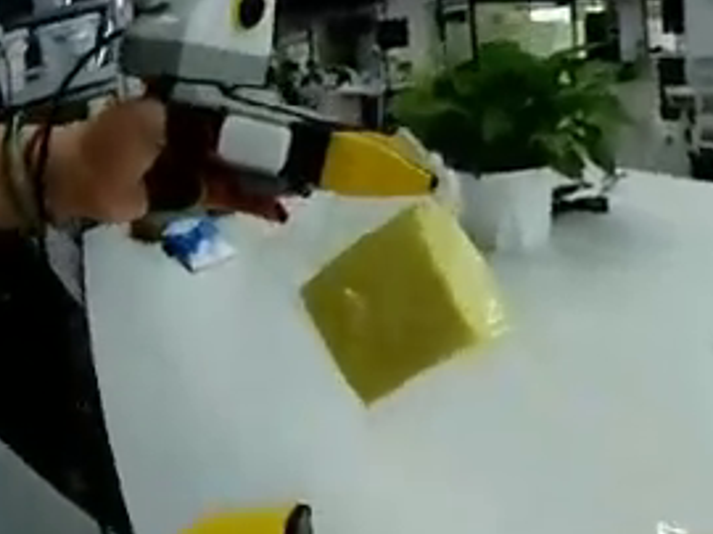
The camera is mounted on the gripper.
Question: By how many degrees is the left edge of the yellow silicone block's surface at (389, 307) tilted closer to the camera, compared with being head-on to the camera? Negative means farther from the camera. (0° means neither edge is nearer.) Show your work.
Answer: Normal (right, down, forward): [-0.60, 0.14, -0.78]
Result: -35

